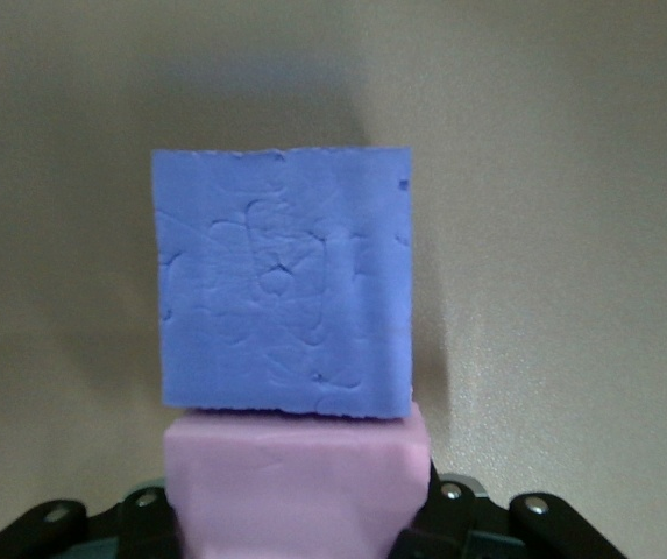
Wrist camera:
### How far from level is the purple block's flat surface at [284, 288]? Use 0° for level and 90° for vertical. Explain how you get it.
Normal (right, down, forward): x=-0.02, y=0.05, z=-1.00
Up: x=-0.05, y=0.04, z=-1.00
Result: 2 degrees

